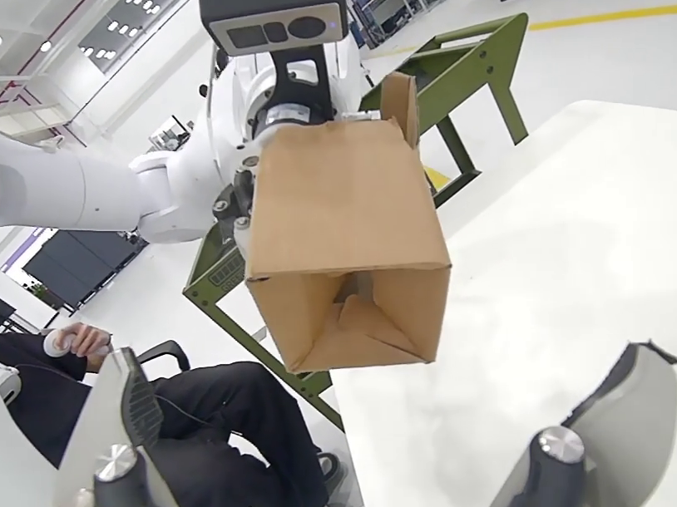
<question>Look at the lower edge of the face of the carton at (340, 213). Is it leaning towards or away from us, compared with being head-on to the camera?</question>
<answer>Towards us</answer>
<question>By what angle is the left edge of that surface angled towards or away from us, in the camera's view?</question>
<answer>Away from us by 2 deg</answer>
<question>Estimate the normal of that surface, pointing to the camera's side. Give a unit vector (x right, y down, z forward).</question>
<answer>x=-0.03, y=-0.71, z=-0.70</answer>
